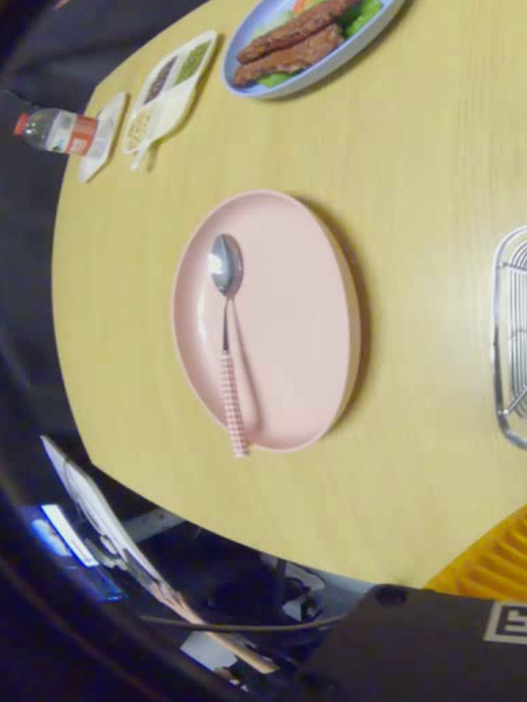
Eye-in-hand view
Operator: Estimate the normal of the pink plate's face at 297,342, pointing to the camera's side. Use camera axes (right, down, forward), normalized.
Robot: [-0.69, 0.11, -0.71]
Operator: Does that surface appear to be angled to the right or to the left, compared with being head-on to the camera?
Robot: left
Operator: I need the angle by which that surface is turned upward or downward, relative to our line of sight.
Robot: down by 7°
